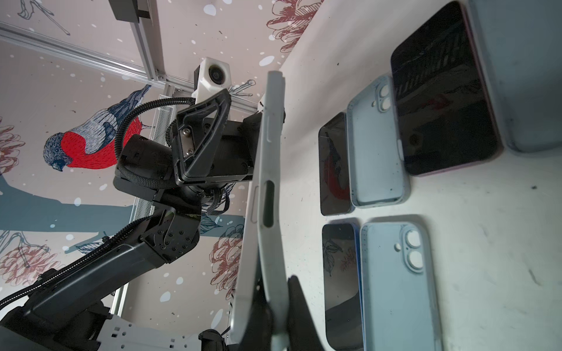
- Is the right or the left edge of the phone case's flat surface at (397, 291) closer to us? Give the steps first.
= Normal (right, down, forward): x=-0.91, y=-0.16, z=-0.38
Result: The right edge.
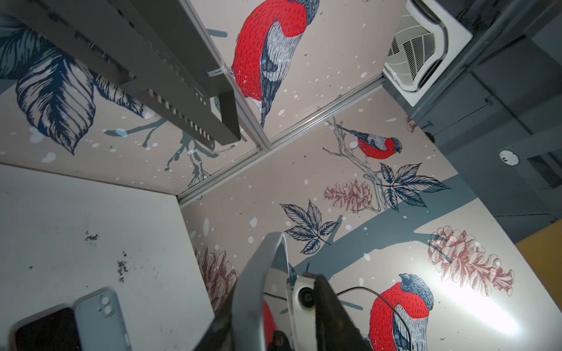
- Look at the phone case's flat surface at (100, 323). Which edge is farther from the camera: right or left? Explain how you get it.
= Normal (right, down, forward): x=0.87, y=-0.49, z=-0.04
Result: The right edge.
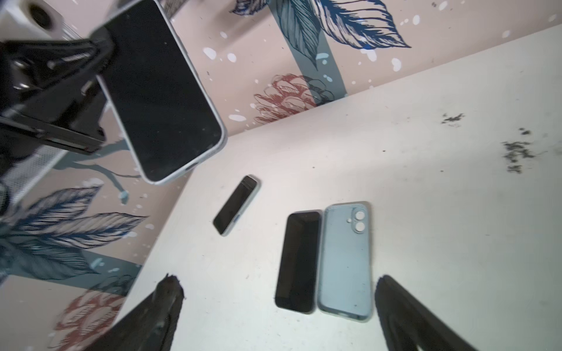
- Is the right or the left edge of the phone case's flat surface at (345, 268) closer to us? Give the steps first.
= Normal (right, down, forward): x=-0.54, y=-0.53, z=-0.65
Result: The right edge.
